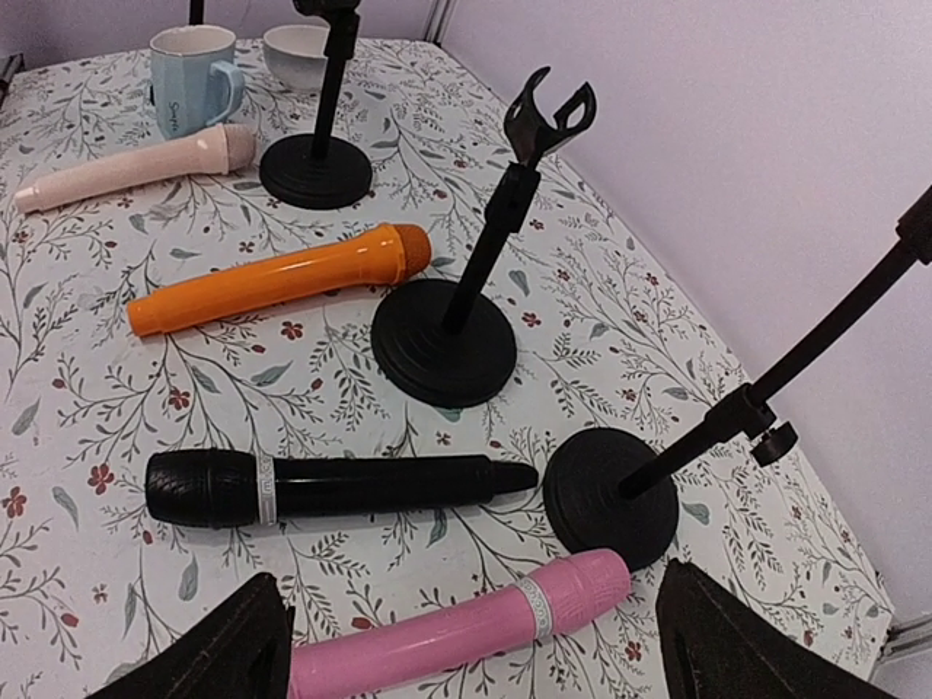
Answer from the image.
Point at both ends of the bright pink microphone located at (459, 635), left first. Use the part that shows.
(283, 680) and (627, 568)
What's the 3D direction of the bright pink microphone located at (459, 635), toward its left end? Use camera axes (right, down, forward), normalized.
x=-0.91, y=0.14, z=-0.38
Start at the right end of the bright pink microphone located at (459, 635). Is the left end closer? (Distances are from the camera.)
Yes.
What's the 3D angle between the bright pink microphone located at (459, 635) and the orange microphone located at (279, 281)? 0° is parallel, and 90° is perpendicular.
11 degrees.
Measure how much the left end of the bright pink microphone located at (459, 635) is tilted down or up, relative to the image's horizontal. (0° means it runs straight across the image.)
18 degrees down.
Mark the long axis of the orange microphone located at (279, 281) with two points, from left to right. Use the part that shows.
(130, 324) and (430, 245)
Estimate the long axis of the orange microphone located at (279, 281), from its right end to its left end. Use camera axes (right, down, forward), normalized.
x=-0.84, y=0.28, z=-0.47
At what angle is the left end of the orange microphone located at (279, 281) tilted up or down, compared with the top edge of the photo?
15 degrees down.
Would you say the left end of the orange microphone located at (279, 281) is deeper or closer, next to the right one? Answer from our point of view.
Closer.
